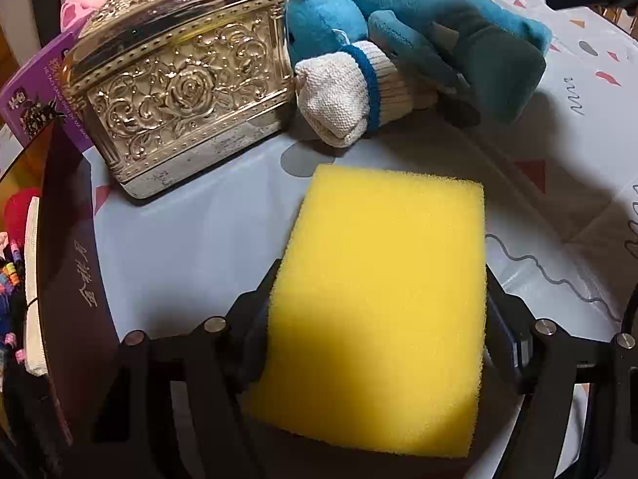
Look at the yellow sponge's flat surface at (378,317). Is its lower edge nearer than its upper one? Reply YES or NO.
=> YES
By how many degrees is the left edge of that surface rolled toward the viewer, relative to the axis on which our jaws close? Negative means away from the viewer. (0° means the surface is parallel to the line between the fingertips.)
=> -1
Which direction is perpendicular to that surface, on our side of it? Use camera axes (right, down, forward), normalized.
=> [-0.17, -0.53, -0.83]
